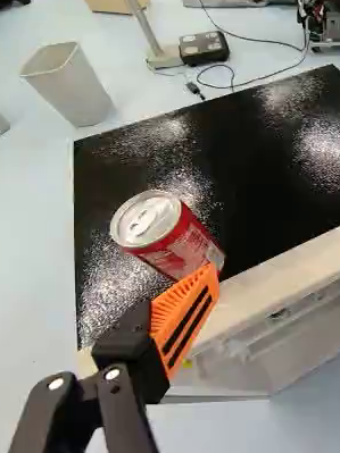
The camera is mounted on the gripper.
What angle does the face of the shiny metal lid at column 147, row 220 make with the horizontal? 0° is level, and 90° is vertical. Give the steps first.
Normal (right, down, forward): (-0.51, -0.46, -0.73)
Up: (-0.44, -0.52, -0.73)
Result: 5°.
